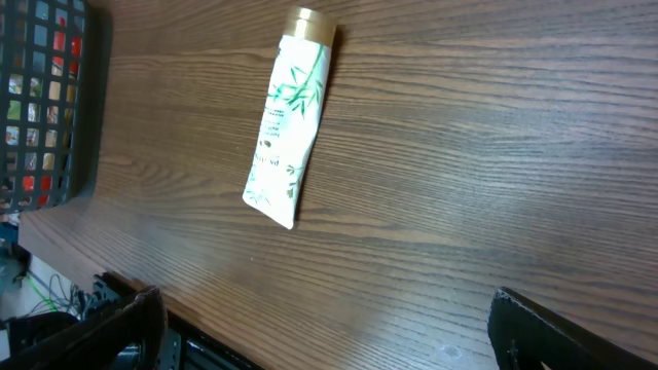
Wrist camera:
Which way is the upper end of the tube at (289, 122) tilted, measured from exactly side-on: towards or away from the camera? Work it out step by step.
Ends: upper (317, 12); lower (265, 223)
Axis, lower to upper (right, down, forward): (0.27, -0.91, -0.31)
Result: Towards the camera.
